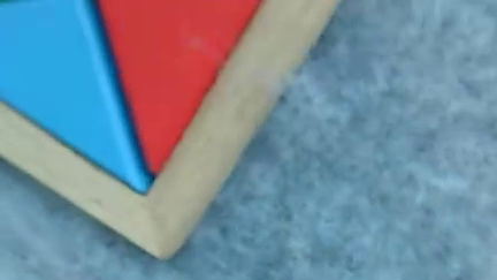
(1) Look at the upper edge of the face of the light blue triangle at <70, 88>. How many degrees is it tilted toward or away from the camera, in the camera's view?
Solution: toward by 5°
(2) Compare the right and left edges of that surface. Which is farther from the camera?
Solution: left
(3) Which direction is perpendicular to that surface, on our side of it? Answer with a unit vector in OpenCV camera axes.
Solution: x=-0.24, y=0.12, z=-0.96
